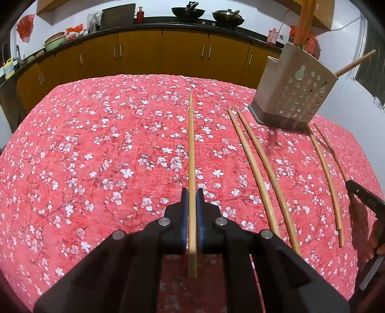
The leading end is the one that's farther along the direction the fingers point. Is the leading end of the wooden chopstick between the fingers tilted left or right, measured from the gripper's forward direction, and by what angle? 0°
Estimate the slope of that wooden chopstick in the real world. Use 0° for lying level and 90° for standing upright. 5°
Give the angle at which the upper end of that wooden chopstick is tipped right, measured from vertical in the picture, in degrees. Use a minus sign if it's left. -1
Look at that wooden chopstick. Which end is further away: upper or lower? upper
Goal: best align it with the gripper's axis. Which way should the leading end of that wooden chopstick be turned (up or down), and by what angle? turn it 31° down
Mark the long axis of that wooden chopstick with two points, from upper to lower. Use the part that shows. (x=191, y=90) and (x=193, y=278)
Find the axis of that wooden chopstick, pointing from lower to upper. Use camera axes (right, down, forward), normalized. (-0.01, -0.72, 0.69)
